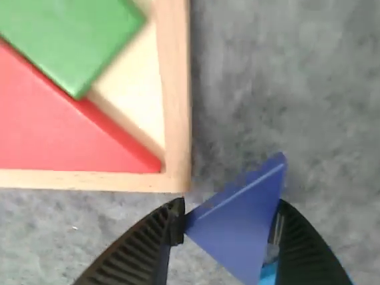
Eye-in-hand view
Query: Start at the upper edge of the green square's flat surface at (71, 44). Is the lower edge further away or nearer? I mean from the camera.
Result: Further away.
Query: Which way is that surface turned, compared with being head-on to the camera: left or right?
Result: Left.
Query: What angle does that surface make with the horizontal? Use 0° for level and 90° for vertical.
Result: 1°.
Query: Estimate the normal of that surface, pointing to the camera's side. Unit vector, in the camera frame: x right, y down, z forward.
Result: (-0.11, 0.44, -0.89)
